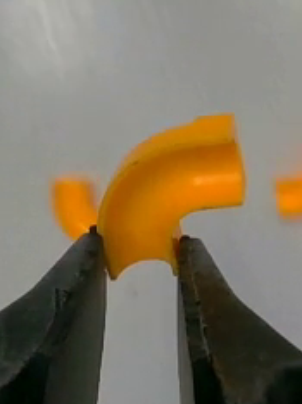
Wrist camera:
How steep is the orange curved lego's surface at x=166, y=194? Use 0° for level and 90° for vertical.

2 degrees.

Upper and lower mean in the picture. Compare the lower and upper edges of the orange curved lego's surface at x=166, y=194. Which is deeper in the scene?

The lower edge.

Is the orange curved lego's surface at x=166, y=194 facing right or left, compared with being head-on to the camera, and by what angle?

8 degrees left.

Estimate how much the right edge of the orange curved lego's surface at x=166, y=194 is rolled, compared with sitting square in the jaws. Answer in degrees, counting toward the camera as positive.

7

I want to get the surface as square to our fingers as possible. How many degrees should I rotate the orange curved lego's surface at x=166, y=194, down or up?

Turn it 43 degrees down.

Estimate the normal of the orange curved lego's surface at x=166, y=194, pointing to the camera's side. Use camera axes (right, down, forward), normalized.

x=-0.16, y=0.18, z=-0.97

